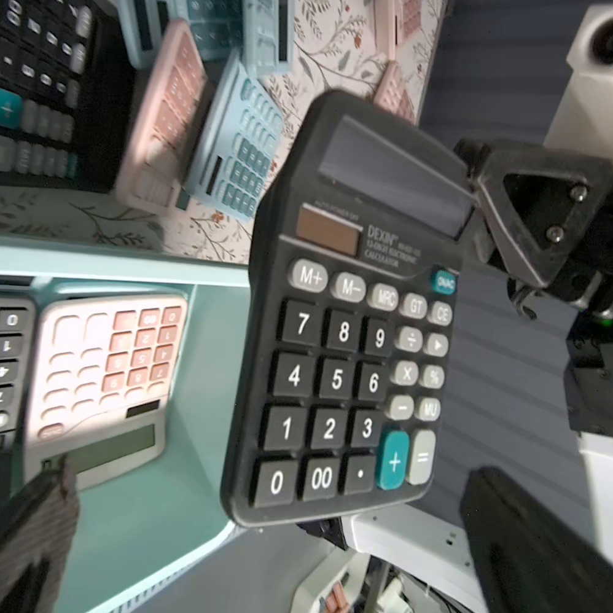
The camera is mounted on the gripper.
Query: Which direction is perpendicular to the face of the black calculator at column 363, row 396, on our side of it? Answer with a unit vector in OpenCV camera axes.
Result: (0.65, 0.14, -0.75)
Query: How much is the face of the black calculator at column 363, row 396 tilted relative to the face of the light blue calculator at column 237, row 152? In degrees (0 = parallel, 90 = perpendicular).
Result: 33 degrees
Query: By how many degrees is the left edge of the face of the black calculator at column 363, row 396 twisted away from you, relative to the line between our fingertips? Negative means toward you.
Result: -34
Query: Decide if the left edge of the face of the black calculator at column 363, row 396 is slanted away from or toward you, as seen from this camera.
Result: toward
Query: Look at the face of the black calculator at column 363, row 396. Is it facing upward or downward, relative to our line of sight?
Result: down
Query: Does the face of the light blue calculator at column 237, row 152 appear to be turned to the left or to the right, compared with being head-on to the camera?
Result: right
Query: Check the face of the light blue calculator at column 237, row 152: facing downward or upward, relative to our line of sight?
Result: down
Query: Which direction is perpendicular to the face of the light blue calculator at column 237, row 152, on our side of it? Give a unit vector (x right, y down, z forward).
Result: (0.89, 0.37, -0.29)
